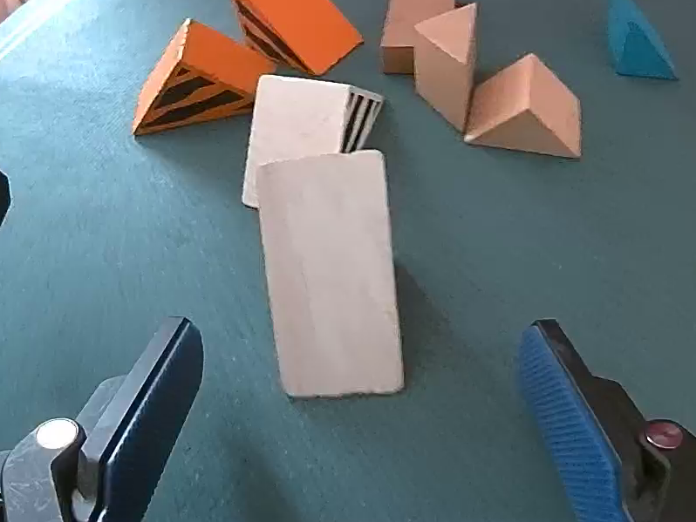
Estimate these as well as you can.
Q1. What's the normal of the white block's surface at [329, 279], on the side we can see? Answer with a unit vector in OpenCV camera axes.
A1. [-0.11, 0.21, -0.97]

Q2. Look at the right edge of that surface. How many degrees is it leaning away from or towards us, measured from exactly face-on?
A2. 9° towards

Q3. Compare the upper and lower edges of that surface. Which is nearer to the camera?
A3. upper

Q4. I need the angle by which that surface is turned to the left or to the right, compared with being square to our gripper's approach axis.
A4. 6° left

